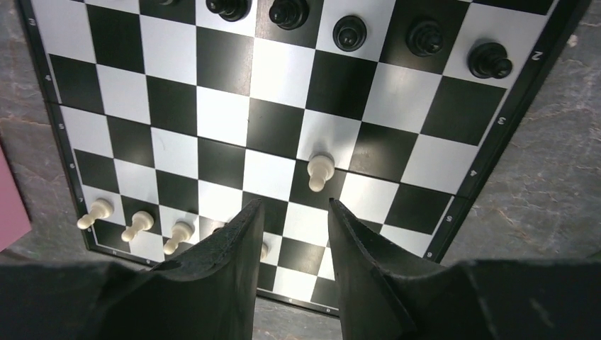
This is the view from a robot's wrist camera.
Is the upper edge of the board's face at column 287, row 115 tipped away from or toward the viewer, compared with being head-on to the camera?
Toward the viewer.
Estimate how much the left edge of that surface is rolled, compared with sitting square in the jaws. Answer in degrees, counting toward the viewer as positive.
-11
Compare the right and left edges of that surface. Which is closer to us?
The right edge.
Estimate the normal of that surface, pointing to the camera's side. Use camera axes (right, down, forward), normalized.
x=-0.18, y=0.49, z=-0.85
